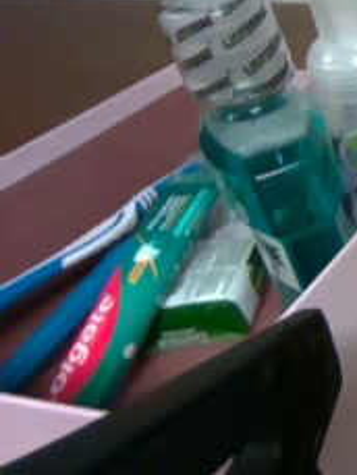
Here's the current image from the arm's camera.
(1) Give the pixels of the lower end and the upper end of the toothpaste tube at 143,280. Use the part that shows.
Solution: 74,403 and 201,173
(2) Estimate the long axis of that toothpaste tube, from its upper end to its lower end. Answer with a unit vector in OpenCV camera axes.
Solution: [-0.35, 0.87, -0.35]
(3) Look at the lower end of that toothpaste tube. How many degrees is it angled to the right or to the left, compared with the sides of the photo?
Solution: Left by 29°.
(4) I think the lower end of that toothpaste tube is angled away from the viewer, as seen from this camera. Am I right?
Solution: No.
